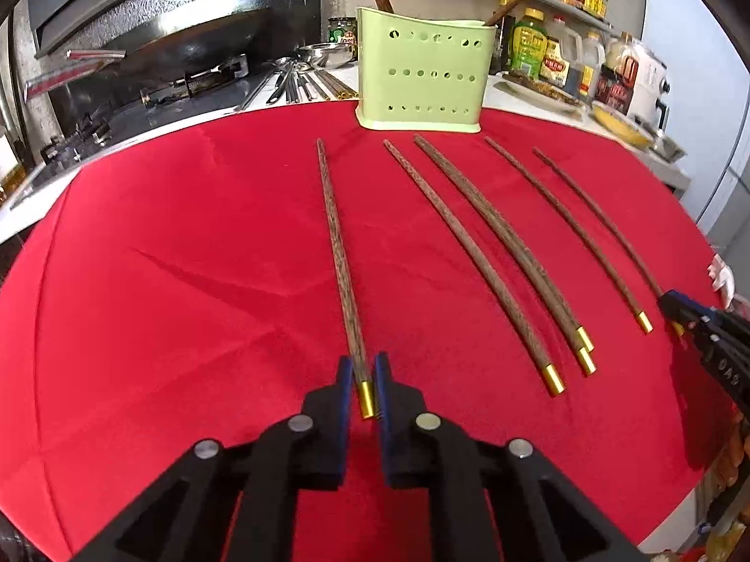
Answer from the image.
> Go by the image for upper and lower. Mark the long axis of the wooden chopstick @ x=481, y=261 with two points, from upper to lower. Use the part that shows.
x=383, y=140 and x=560, y=394
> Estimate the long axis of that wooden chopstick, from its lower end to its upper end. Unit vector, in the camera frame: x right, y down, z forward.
x=-0.33, y=-0.75, z=0.58
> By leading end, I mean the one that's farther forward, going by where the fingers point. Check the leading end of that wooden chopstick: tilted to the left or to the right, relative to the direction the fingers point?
left
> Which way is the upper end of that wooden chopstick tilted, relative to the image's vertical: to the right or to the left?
left
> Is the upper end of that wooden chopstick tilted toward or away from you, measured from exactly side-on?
away
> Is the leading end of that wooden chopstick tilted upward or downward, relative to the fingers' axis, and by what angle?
38° up
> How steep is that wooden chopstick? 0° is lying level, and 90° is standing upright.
1°
